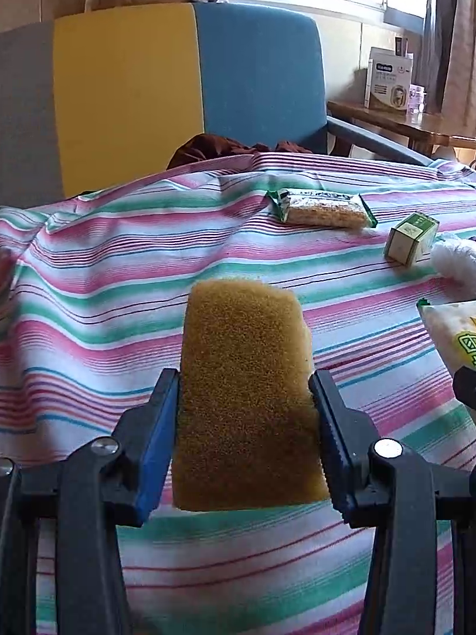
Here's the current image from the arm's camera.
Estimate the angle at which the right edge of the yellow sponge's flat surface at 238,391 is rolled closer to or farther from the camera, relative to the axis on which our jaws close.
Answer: 2 degrees closer.
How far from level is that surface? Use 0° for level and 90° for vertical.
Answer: 25 degrees.
